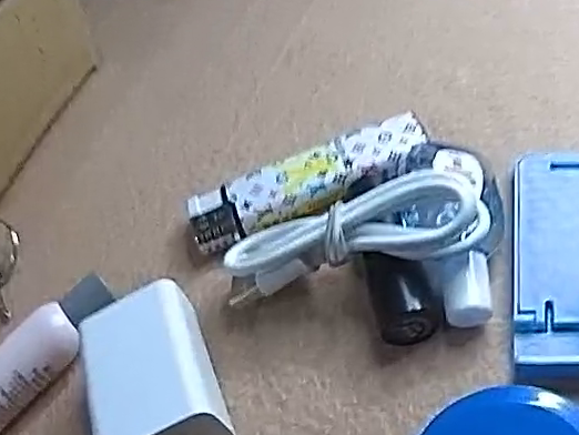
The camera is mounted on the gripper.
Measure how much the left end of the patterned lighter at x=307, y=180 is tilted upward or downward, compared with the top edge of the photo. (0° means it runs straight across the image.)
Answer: 24 degrees downward
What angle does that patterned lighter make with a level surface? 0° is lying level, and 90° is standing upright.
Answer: 2 degrees
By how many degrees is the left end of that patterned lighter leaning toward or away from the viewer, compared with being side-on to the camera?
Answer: 1 degree away from the viewer
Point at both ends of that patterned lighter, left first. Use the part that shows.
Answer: x=190, y=236 and x=426, y=129
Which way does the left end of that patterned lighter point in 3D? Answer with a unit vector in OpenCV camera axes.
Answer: x=-0.91, y=0.41, z=0.05
